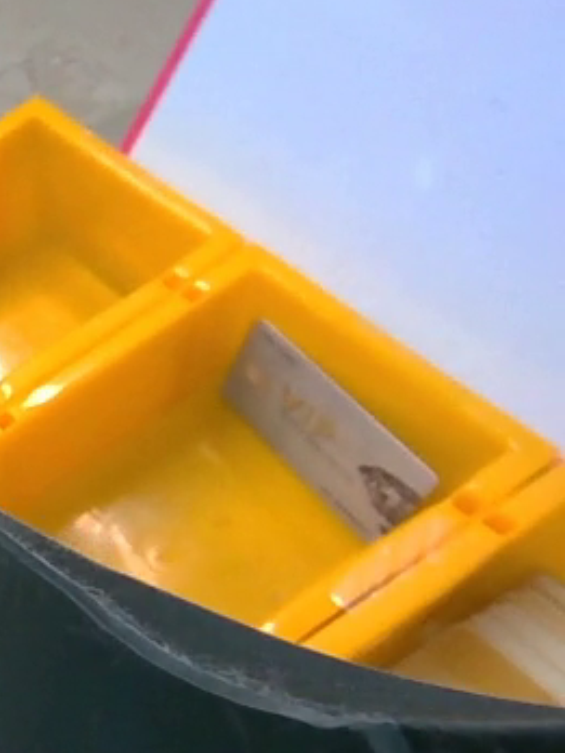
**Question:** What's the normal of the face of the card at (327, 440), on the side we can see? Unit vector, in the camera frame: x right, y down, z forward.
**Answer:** (-0.71, 0.40, -0.58)

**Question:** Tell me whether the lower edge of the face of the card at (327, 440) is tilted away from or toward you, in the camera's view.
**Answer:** away from me

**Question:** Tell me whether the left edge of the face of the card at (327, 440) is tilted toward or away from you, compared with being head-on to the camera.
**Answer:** away from me

